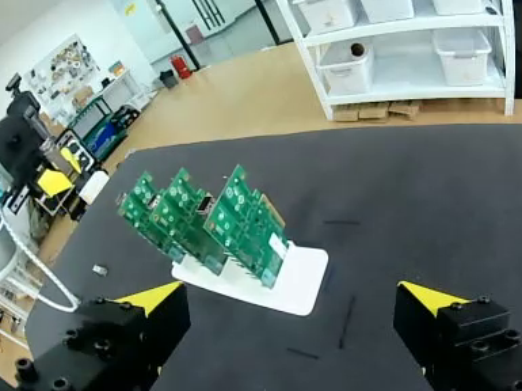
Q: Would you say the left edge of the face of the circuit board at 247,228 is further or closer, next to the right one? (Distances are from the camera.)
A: closer
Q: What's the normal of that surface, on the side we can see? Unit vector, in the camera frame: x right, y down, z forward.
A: x=0.81, y=0.02, z=-0.59
